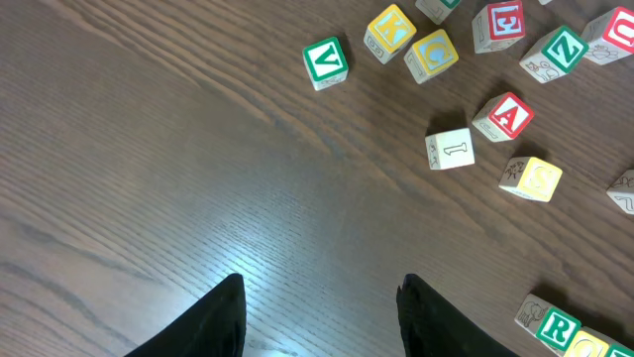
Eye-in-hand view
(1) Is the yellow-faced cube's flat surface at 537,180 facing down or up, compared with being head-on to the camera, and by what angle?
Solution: Down by 4°
